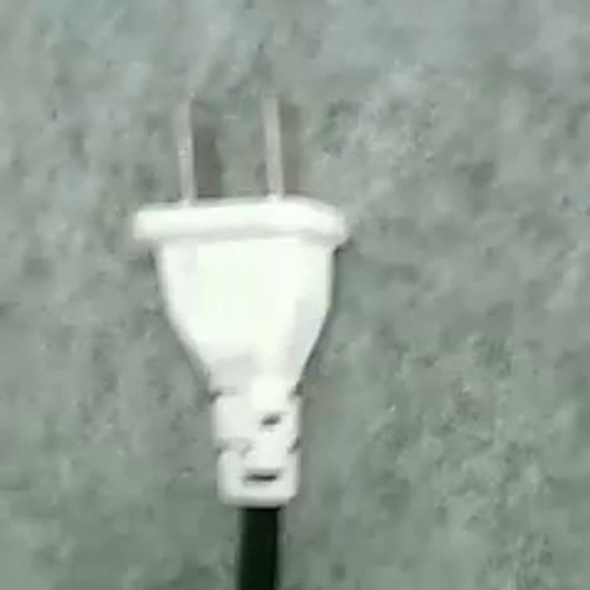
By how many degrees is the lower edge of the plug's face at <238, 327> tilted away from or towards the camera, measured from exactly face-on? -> towards by 1°
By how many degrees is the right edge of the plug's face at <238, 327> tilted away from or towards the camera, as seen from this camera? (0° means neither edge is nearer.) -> towards by 27°
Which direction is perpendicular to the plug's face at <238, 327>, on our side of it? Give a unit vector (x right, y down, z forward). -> (-0.41, -0.05, -0.91)
